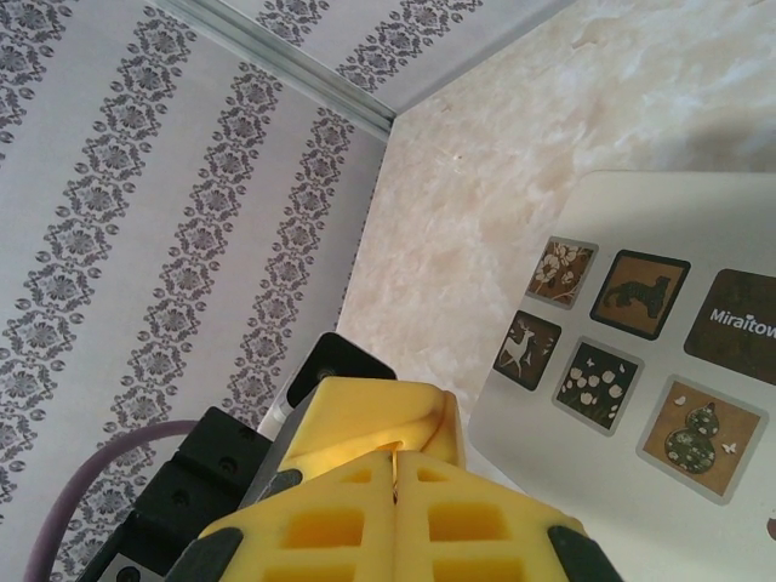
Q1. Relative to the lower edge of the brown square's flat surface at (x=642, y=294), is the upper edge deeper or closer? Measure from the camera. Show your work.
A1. Normal (right, down, forward): x=-0.82, y=-0.31, z=-0.49
Result: Deeper.

